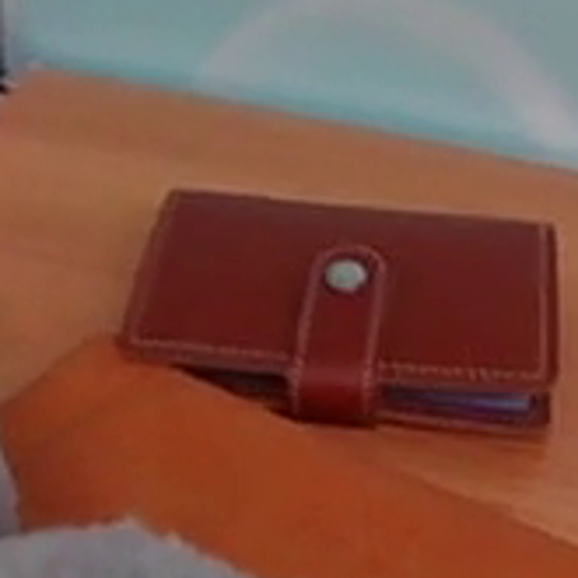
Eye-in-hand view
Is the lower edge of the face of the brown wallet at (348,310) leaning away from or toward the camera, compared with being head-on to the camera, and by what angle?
52° toward the camera
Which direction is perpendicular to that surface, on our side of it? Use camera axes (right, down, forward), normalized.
x=0.00, y=-0.79, z=-0.61
